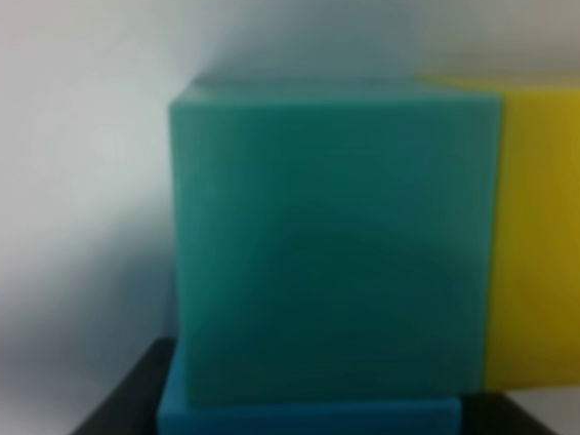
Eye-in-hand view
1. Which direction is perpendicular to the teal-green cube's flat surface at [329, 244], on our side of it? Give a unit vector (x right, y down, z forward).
(0.13, 0.33, -0.94)
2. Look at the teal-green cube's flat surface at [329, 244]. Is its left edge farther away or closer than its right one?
Closer
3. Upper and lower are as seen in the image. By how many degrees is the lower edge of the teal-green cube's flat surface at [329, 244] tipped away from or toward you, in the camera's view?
Away by 22 deg
